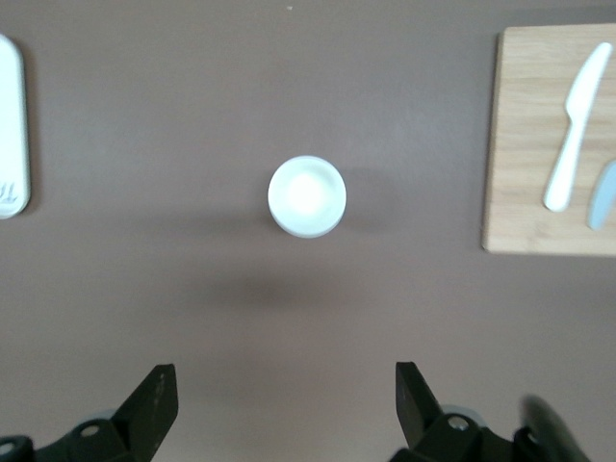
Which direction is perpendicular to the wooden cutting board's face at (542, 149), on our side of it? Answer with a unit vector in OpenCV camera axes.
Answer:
[-0.12, 0.15, -0.98]
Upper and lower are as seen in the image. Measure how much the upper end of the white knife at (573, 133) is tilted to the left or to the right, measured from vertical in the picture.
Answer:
to the right by 14°
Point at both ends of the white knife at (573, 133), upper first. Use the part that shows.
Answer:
(596, 43) and (554, 211)
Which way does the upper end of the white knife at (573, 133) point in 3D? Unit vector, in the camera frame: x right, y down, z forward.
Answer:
[0.14, -0.98, -0.15]
